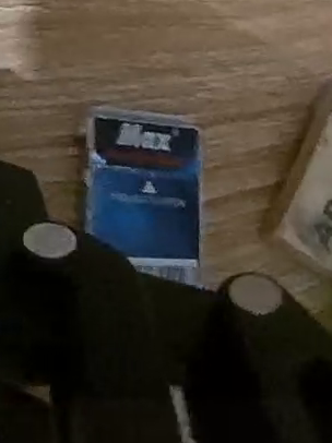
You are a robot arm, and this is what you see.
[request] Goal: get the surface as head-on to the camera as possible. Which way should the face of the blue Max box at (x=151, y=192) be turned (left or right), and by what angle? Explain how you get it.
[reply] Normal (right, down, forward): [0.50, -0.18, -0.85]
Result: Turn it 29 degrees left
